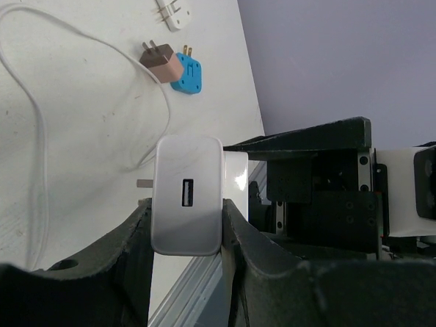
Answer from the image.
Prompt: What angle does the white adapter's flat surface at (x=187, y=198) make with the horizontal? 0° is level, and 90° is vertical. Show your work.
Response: Normal (right, down, forward): [0.10, -0.14, -0.98]
Up: [0.86, -0.01, -0.50]
Result: 54 degrees

